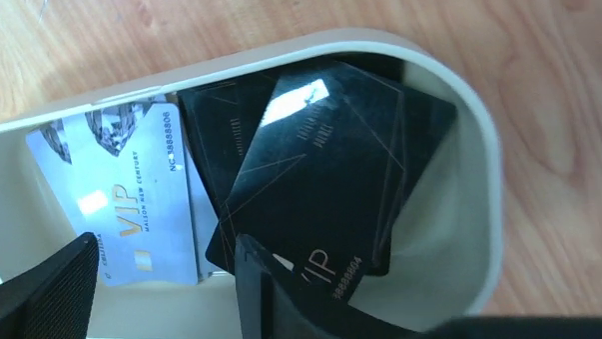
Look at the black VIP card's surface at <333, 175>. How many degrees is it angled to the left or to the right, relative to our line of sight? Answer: 6 deg left
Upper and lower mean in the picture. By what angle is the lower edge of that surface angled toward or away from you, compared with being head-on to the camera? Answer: 10 deg away
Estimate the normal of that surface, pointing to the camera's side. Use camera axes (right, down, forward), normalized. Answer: x=-0.17, y=0.16, z=-0.97
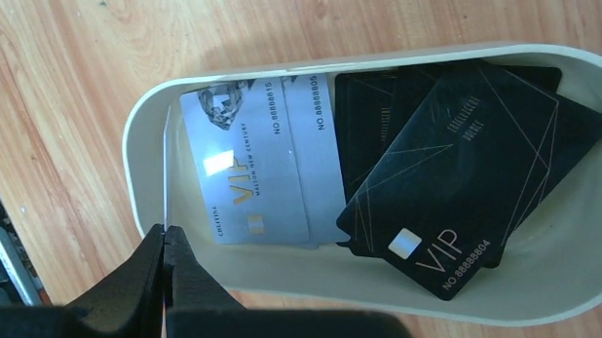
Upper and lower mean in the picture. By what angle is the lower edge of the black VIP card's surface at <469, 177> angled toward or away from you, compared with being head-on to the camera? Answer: 4 deg away
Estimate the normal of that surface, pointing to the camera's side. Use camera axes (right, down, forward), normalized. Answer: x=-0.22, y=0.04, z=-0.97
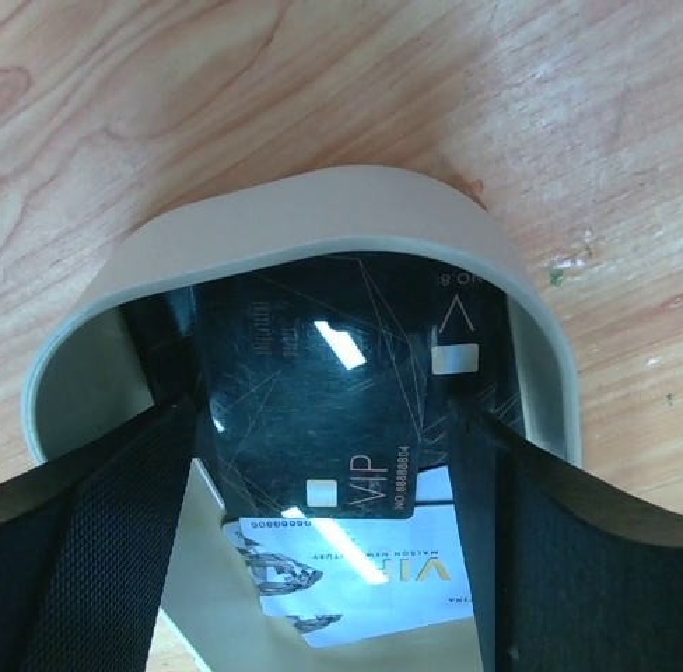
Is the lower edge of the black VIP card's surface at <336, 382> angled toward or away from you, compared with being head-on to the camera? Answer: away
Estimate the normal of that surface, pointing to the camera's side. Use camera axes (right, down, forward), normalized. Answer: x=-0.02, y=0.54, z=-0.84
